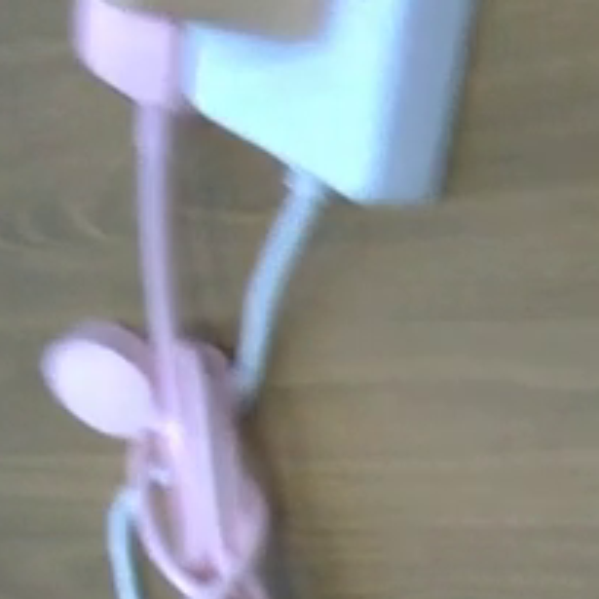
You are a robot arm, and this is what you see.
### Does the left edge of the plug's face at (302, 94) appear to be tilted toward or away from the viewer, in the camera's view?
Away.

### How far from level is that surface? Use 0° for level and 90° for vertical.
2°.

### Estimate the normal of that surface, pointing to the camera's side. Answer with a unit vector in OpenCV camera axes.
x=-0.77, y=0.12, z=-0.63

